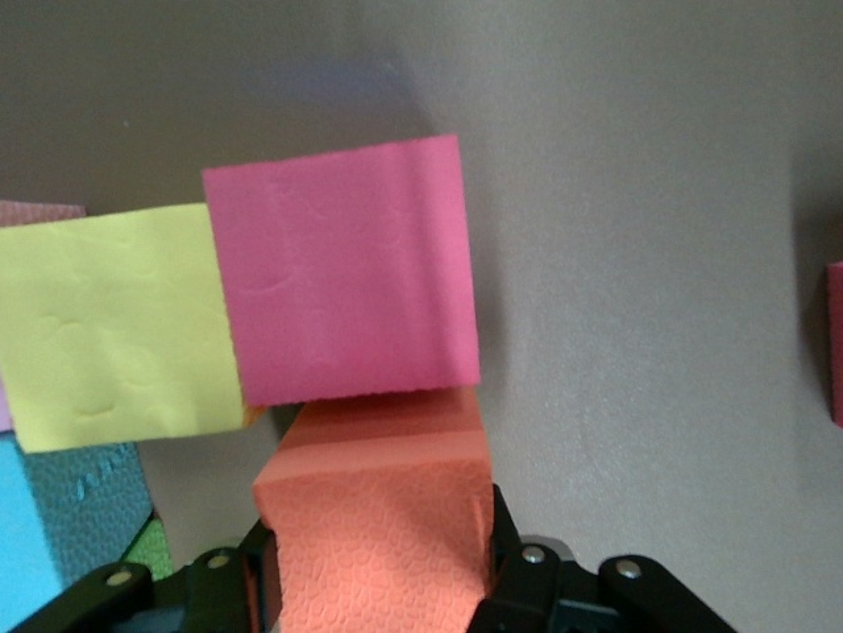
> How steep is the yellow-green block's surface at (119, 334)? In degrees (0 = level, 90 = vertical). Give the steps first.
Normal (right, down, forward): x=0.00, y=0.15, z=-0.99
Up: x=-0.05, y=0.19, z=-0.98
Result: 4°
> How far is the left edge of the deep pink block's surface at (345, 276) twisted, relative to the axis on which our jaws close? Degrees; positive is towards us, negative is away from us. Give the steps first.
Normal (right, down, forward): x=-0.02, y=0.18, z=-0.98
Line between the fingertips: x=1.00, y=-0.01, z=0.00
Result: -1
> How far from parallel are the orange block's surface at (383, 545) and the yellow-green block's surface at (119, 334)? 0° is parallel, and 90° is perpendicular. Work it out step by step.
Normal (right, down, forward): x=-0.01, y=0.17, z=-0.99
Other normal: x=0.00, y=0.15, z=-0.99
Result: 1°
